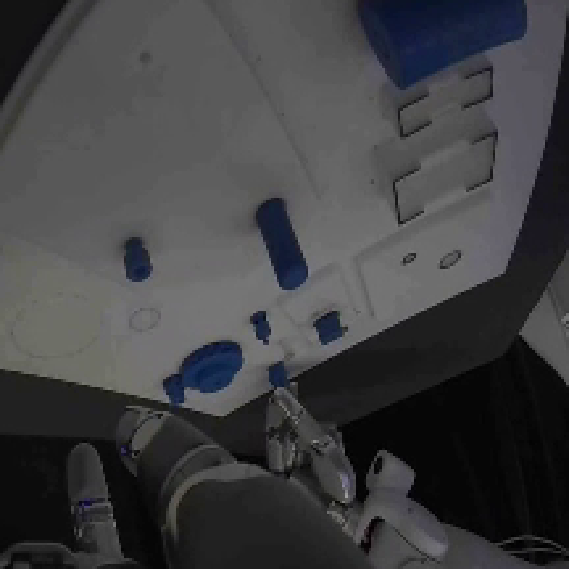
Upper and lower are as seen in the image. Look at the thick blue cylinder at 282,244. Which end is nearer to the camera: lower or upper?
lower
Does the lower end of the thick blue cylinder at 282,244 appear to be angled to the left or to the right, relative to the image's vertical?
right
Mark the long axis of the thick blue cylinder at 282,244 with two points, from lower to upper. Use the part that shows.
297,287 and 266,200
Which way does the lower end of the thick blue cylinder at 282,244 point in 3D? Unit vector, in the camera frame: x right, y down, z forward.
(0.33, 0.84, -0.43)
